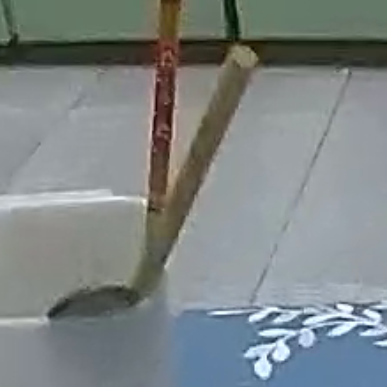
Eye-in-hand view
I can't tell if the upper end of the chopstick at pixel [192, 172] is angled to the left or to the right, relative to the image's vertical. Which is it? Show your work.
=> Ends: upper [248, 47]; lower [135, 296]
Result: to the right
